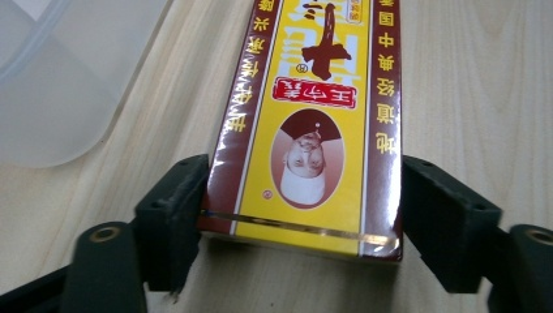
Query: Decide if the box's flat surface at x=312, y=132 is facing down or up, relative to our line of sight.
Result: up
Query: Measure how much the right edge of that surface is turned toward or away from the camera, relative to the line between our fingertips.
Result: toward the camera by 2°
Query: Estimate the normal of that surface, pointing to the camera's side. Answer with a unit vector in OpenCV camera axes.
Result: x=-0.04, y=-0.33, z=-0.94
